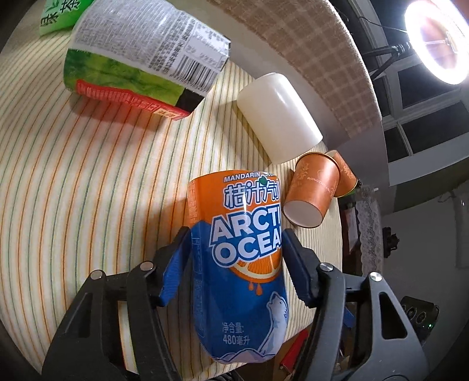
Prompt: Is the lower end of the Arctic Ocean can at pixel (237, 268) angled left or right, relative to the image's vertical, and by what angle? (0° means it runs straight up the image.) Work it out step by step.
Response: Ends: lower (243, 363); upper (231, 170)
Result: Right by 4°.

